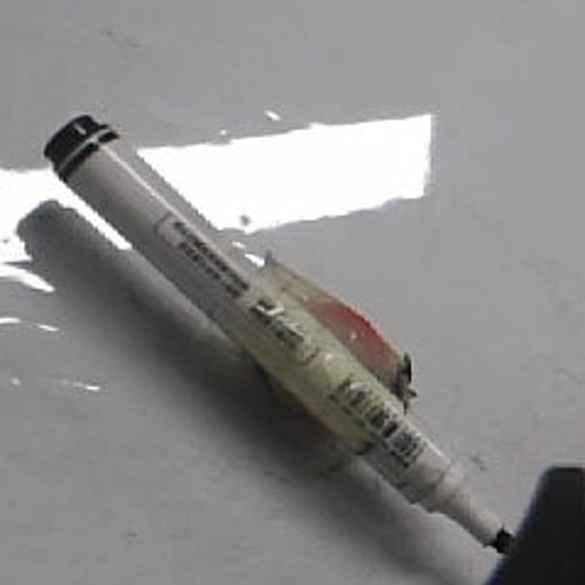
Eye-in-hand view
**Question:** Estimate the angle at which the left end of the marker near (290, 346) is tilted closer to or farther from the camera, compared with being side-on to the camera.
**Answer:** 1° farther

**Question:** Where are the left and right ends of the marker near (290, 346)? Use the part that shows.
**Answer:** (60, 131) and (505, 550)

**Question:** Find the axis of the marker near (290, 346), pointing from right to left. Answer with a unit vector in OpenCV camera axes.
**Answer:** (-0.71, -0.70, 0.05)

